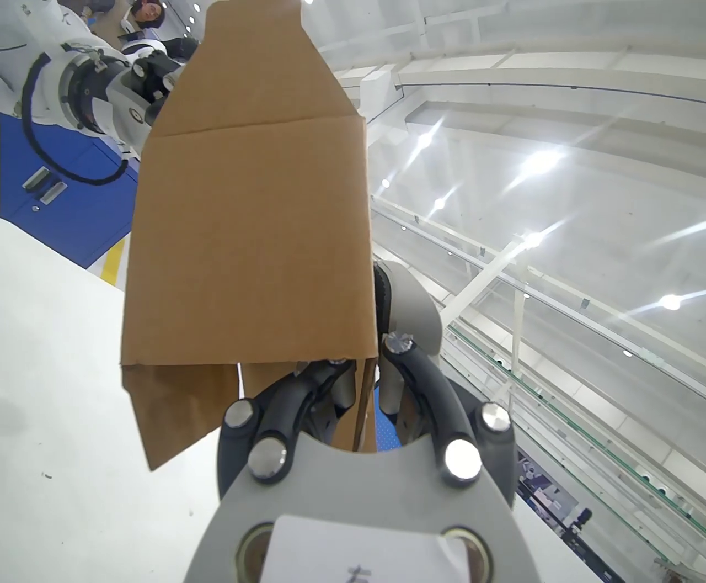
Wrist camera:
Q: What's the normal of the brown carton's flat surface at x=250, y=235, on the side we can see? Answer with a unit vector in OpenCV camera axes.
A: [-0.05, -0.08, -1.00]
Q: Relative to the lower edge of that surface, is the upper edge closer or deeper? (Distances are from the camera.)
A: deeper
